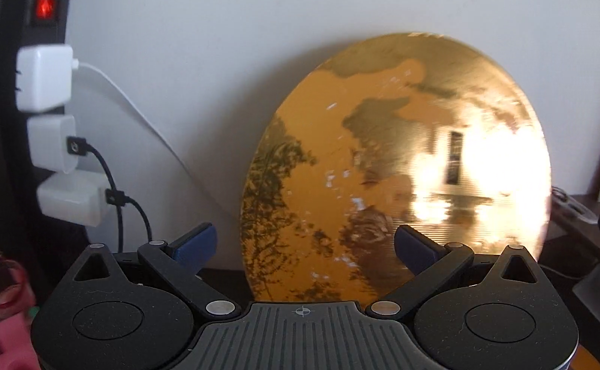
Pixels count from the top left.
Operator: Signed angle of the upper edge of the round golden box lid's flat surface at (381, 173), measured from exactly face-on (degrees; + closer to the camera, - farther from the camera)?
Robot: 4
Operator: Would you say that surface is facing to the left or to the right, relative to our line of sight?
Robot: Right
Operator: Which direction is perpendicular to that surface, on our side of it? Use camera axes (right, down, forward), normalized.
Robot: x=0.08, y=0.11, z=-0.99
